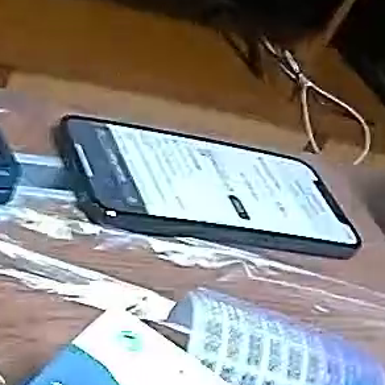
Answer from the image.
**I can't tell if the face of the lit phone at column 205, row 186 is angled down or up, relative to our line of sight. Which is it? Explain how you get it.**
Normal (right, down, forward): (0.43, -0.75, -0.50)
Result: Up

